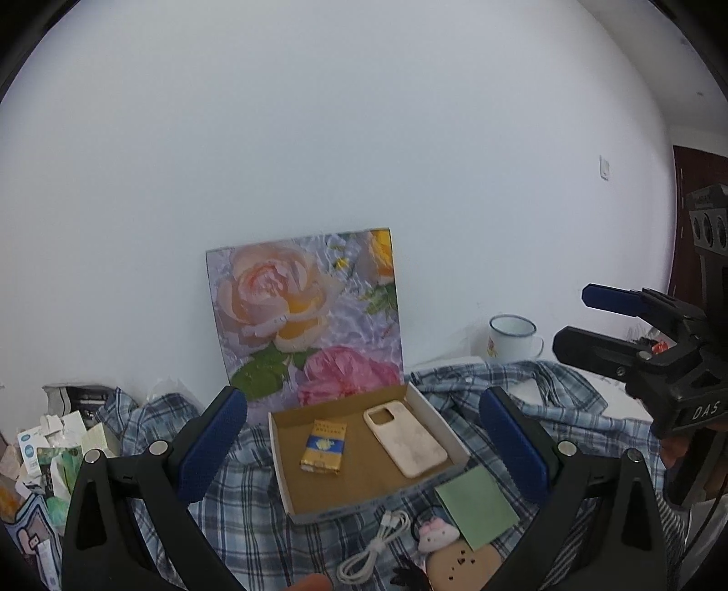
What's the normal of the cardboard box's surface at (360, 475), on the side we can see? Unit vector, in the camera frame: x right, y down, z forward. [-0.01, -0.92, -0.39]
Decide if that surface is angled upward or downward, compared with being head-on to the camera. up
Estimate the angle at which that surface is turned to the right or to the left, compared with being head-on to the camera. left by 1°
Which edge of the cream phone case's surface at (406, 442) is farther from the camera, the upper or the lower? upper
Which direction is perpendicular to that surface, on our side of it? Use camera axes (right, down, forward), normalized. [0.00, -0.93, -0.38]
